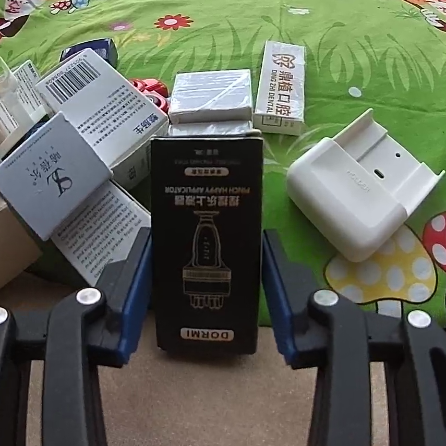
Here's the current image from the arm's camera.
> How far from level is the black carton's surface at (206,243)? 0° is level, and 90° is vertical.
35°
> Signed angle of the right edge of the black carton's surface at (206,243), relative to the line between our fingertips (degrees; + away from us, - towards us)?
-7
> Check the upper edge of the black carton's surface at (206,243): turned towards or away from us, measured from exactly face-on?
Towards
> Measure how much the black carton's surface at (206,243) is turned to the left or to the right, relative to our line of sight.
7° left
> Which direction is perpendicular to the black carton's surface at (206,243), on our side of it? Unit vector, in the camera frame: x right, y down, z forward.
(-0.07, 0.18, -0.98)
